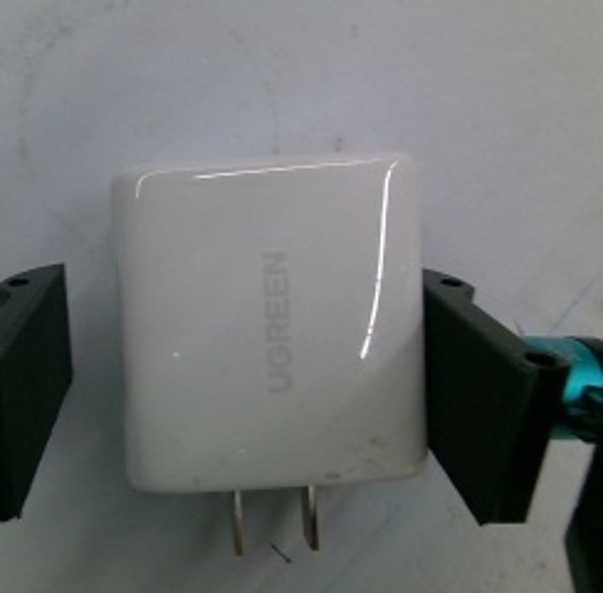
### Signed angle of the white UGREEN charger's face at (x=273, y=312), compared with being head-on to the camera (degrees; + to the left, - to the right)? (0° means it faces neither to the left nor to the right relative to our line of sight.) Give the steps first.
Normal (right, down, forward): (0.22, 0.04, -0.97)
Result: -10

